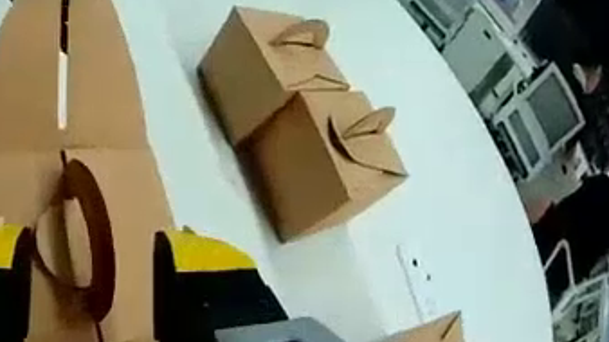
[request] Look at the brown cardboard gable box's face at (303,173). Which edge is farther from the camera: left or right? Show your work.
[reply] Normal (right, down, forward): (-0.66, 0.12, -0.74)
Result: the left edge
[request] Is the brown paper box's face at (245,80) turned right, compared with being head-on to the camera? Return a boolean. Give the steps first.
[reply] Normal (right, down, forward): (-0.64, 0.15, -0.75)
Result: false
